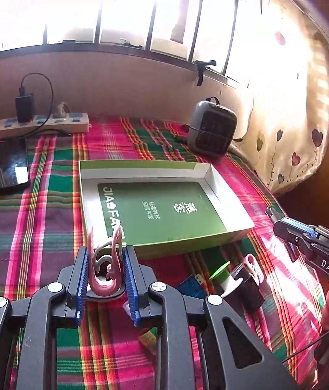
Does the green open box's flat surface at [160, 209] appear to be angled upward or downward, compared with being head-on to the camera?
up
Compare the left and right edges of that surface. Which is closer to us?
left
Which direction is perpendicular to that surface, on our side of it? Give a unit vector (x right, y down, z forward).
[0.32, -0.71, -0.63]
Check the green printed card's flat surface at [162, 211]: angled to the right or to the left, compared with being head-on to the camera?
right
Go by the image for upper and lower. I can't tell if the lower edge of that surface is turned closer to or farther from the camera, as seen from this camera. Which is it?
closer
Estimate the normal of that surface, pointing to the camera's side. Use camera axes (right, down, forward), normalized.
[0.32, -0.72, -0.62]
